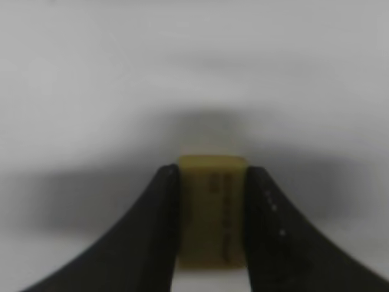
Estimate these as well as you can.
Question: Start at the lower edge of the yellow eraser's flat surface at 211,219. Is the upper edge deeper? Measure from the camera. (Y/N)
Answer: N

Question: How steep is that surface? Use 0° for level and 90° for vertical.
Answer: 5 degrees

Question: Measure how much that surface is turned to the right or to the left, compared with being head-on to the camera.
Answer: right by 5 degrees

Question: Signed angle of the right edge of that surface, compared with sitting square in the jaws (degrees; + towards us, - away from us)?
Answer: -4

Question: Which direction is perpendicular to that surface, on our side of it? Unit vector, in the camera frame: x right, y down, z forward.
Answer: [0.03, 0.11, -0.99]

